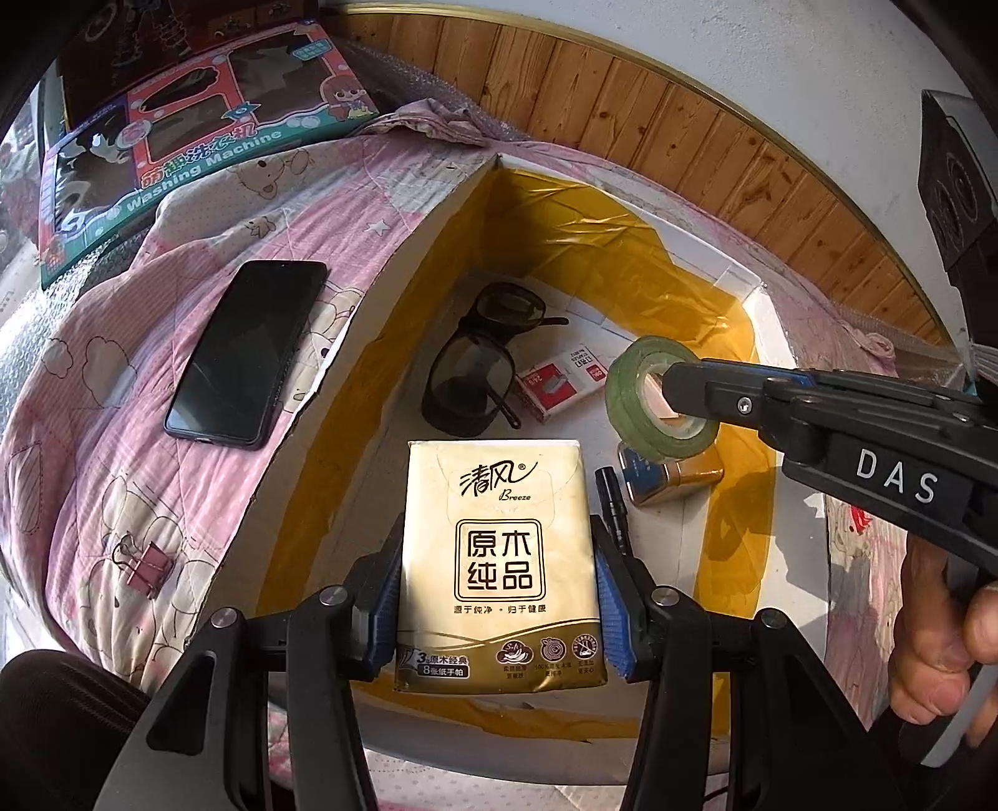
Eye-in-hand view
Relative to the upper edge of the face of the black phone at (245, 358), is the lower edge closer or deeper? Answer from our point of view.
Closer.

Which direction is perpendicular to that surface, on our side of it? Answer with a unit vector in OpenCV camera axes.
x=0.23, y=-0.50, z=-0.84

